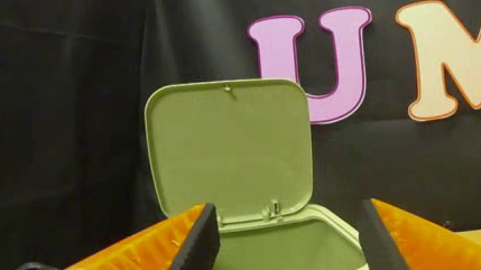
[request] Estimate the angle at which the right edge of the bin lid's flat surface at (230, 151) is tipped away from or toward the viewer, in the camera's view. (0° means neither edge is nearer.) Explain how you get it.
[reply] Normal (right, down, forward): [0.14, 0.29, -0.95]
Result: 7° away from the viewer
